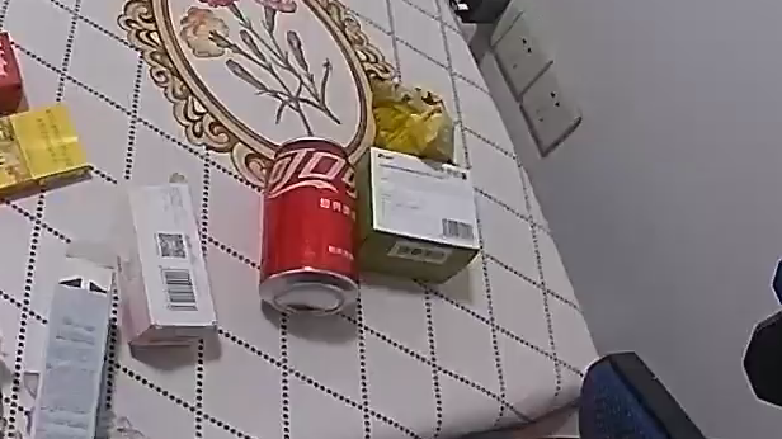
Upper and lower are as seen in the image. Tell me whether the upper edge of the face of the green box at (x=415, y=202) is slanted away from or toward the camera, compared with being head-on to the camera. away
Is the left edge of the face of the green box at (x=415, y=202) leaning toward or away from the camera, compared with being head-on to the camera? toward
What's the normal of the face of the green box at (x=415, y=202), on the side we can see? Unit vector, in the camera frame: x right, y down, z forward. (0.45, -0.45, -0.77)
